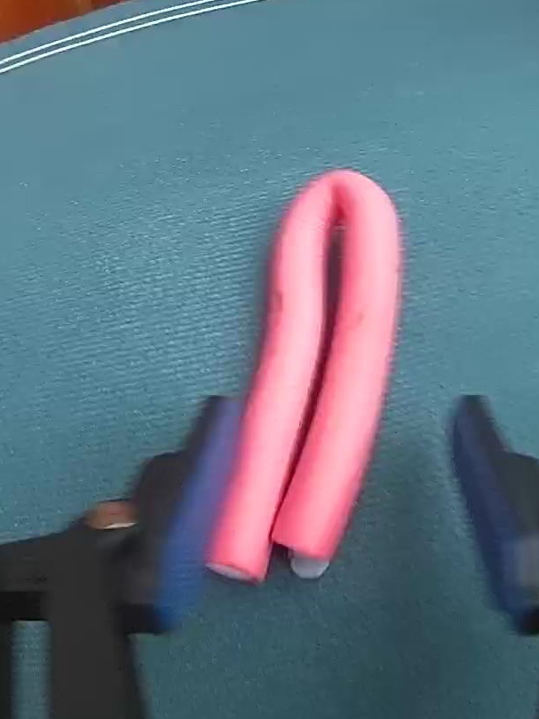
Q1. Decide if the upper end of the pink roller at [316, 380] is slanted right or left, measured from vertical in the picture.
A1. Right.

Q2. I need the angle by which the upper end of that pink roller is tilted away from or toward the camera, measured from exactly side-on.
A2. Away from the camera by 28 deg.

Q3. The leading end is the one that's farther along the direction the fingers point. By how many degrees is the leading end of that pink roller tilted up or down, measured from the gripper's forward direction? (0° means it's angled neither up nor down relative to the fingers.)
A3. Up by 39 deg.

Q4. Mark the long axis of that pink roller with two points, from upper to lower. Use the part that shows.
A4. [356, 172] and [277, 587]

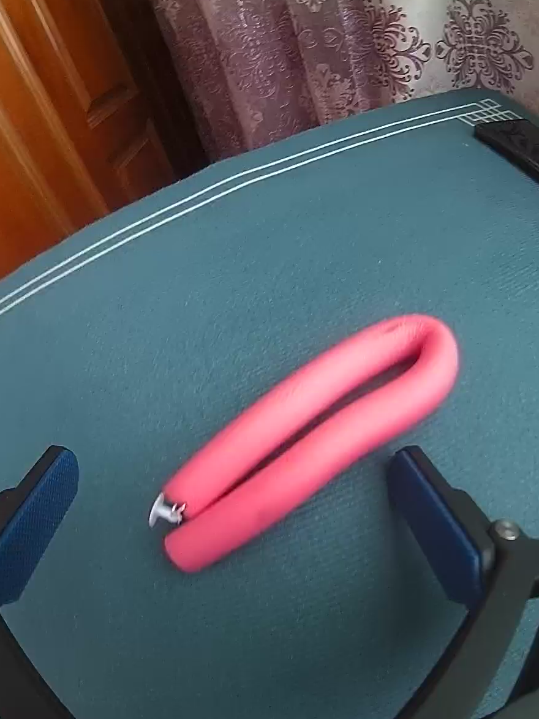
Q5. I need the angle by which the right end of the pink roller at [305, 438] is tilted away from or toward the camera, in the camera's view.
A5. Away from the camera by 8 deg.

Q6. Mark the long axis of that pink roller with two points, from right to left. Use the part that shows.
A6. [443, 322] and [156, 538]

